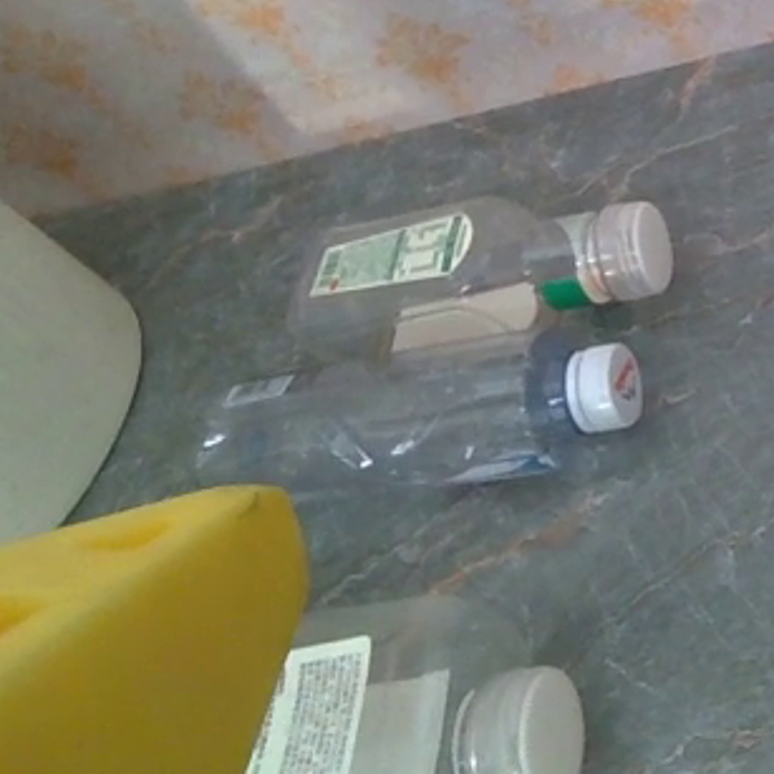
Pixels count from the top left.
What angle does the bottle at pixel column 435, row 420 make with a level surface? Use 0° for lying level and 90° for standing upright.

3 degrees

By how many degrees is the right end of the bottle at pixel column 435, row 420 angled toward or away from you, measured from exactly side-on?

32 degrees toward

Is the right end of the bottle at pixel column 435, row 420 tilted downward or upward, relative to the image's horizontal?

up

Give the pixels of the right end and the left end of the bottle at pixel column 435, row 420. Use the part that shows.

column 641, row 389 and column 197, row 456

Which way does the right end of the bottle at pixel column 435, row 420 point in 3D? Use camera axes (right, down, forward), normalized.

x=0.83, y=-0.11, z=-0.55

